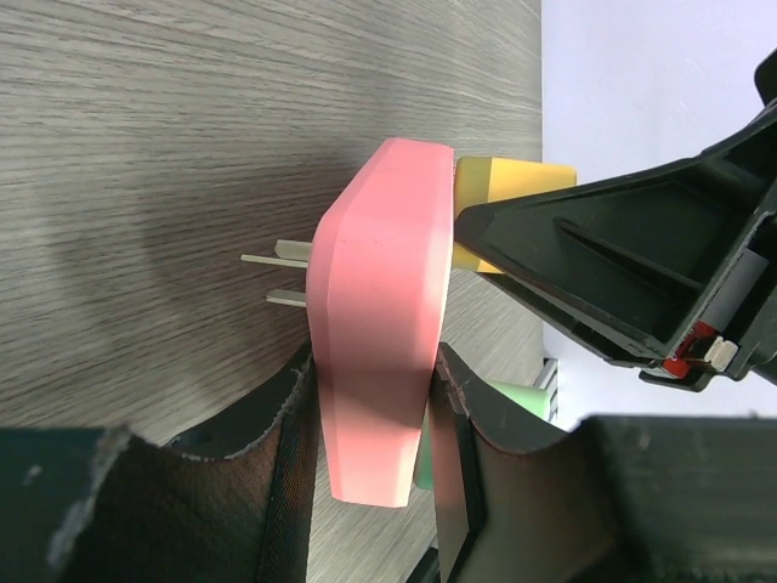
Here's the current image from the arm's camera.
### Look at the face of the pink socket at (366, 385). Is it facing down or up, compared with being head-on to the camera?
Down

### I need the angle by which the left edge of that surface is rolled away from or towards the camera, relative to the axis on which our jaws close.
Away by 6°

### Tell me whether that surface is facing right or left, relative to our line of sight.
Left

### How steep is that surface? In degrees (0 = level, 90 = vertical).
71°

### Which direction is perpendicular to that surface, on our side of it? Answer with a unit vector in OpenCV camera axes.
x=-0.10, y=0.67, z=-0.74

